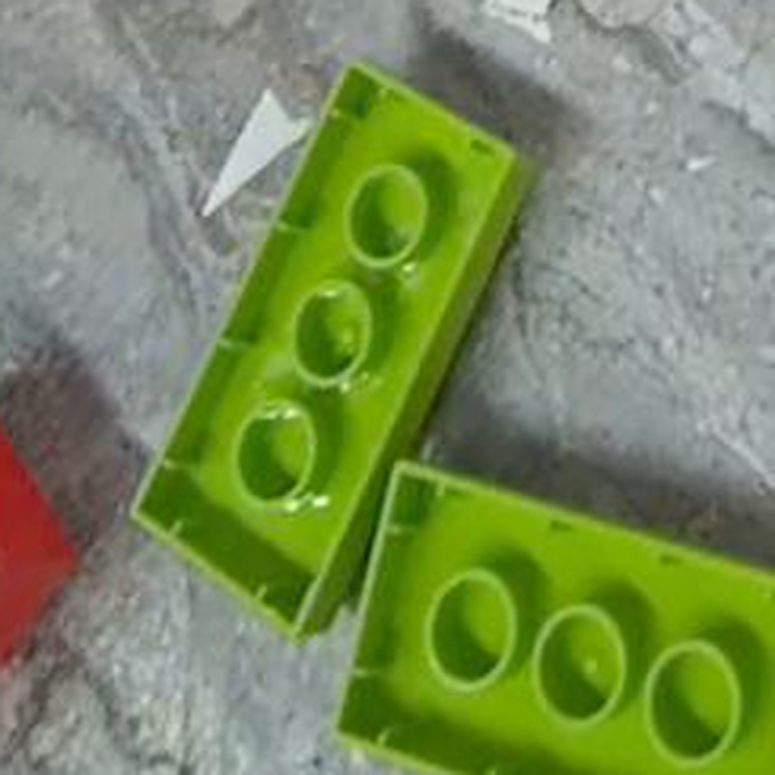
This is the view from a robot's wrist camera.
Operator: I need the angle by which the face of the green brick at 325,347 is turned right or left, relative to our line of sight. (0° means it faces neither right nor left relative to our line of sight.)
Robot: 28 deg left.
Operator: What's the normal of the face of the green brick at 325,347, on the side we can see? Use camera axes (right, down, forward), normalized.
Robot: (-0.45, -0.09, -0.89)
